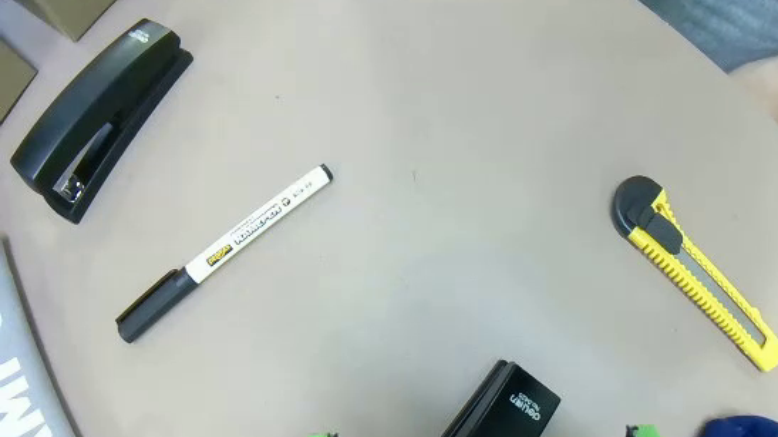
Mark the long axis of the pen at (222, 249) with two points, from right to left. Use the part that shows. (329, 171) and (119, 334)
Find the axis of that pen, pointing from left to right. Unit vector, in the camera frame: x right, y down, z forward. [0.79, -0.56, 0.23]
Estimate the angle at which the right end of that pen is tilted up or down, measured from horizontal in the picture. Up by 38°.
